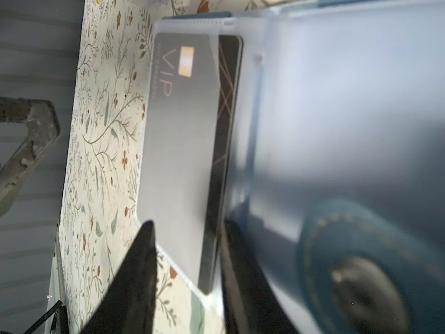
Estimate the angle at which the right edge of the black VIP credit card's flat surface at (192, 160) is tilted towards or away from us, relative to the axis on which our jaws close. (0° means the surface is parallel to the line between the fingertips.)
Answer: Towards by 52°.
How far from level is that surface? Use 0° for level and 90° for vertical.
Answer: 10°.
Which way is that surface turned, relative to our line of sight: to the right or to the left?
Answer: Left.
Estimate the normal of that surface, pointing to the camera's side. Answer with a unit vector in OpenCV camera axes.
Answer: x=-0.71, y=0.11, z=-0.70
